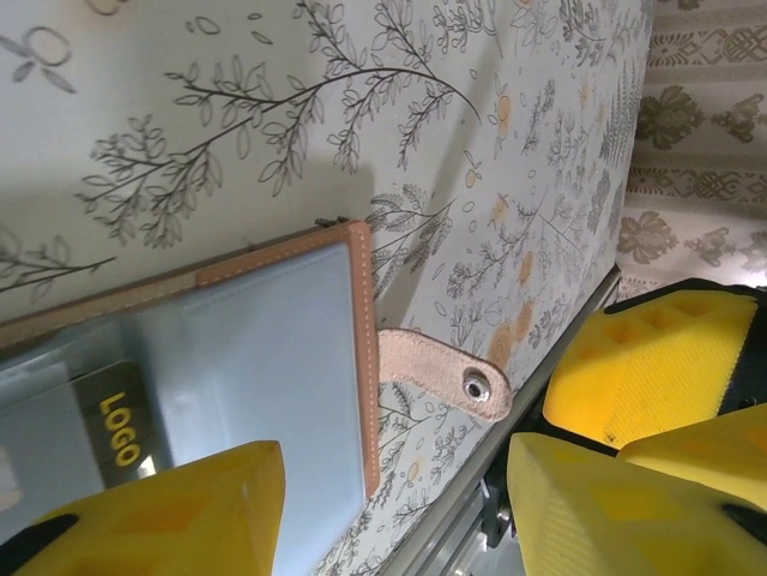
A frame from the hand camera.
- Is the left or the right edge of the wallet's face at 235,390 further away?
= the right edge
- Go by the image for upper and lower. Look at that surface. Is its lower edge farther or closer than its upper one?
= farther
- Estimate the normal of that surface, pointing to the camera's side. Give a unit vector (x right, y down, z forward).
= (0.81, 0.19, -0.56)
